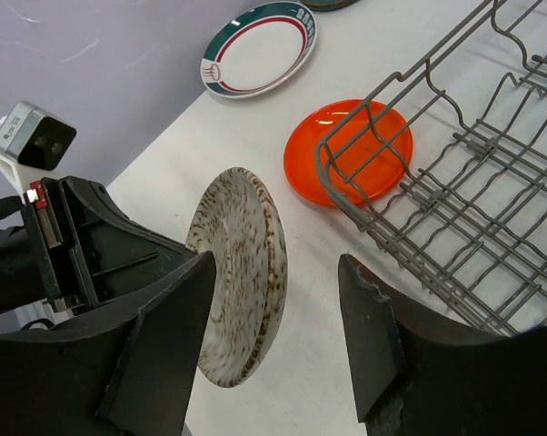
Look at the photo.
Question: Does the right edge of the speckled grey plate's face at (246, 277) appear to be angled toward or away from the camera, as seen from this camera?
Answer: toward the camera

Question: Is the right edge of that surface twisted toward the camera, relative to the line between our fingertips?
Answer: yes

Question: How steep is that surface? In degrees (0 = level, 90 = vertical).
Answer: 48 degrees

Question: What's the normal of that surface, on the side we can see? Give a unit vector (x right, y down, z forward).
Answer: x=-0.94, y=-0.08, z=-0.33

